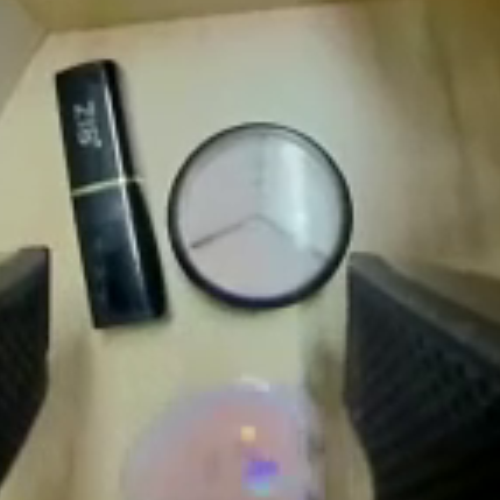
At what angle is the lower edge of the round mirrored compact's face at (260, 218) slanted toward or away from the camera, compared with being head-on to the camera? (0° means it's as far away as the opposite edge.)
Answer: Away from the camera by 4°
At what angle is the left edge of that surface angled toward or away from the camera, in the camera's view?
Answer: Toward the camera by 2°
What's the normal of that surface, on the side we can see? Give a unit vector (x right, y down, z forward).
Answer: (0.01, 0.13, -0.99)
